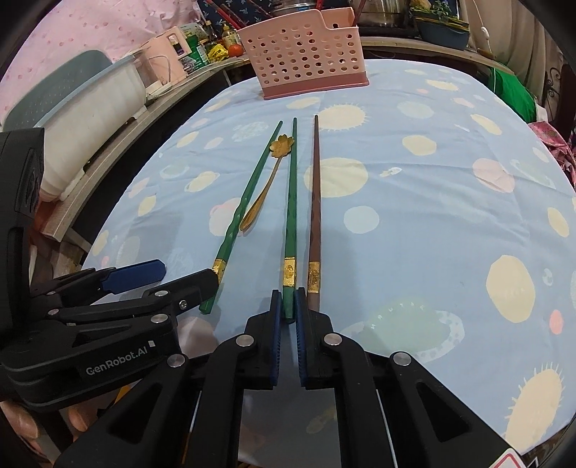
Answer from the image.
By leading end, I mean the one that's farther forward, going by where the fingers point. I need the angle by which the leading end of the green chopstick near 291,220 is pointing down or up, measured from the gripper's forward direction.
41° up
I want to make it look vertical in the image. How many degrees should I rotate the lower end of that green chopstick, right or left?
turn it 2° right
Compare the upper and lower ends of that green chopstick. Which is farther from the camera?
upper
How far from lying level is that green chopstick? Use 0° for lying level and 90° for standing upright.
1°
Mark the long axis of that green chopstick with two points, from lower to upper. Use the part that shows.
287,323 and 295,117
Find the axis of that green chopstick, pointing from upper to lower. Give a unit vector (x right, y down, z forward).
x=-0.04, y=0.81, z=-0.59
